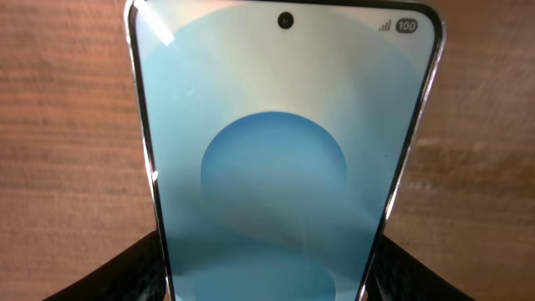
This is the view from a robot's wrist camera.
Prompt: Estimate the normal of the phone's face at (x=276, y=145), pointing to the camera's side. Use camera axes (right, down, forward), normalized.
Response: [0.02, 0.38, -0.93]

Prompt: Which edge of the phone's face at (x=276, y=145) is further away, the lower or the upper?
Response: Lower

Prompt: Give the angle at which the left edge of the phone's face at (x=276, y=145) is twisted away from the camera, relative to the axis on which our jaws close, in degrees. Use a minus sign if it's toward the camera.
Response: -1

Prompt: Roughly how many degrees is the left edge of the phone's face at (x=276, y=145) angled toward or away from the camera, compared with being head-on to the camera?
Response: 3 deg toward

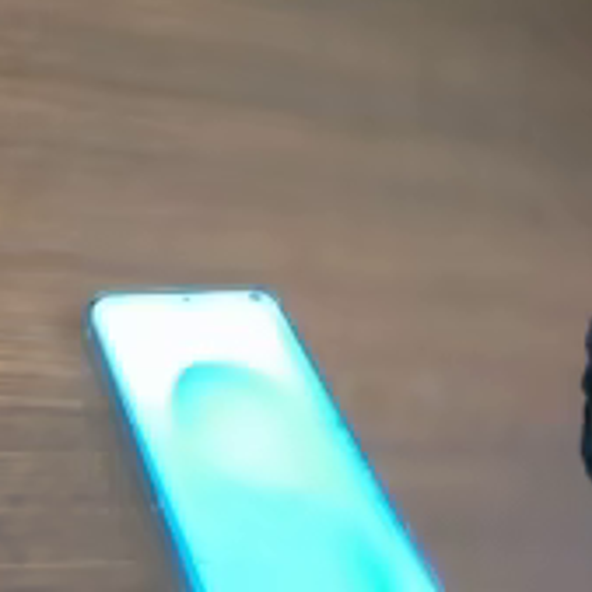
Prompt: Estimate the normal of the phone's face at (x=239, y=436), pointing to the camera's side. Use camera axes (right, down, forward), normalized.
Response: [0.41, -0.66, -0.63]

